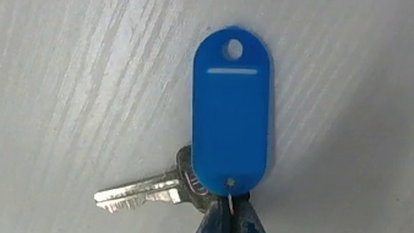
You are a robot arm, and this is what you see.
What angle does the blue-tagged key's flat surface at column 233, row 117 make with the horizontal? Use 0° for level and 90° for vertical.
9 degrees
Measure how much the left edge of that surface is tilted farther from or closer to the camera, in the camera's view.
3 degrees farther
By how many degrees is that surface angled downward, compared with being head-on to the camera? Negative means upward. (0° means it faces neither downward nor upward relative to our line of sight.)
7
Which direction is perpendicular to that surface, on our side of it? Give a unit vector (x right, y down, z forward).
(-0.10, 0.12, -0.99)
